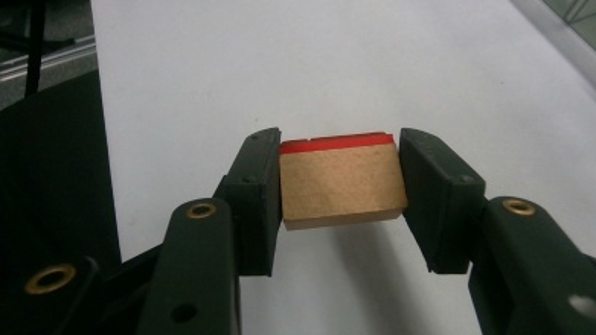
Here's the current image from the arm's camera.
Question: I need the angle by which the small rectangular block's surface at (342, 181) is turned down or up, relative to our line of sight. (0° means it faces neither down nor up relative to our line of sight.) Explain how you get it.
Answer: Normal (right, down, forward): x=-0.07, y=-0.33, z=-0.94
Result: Up by 17 deg

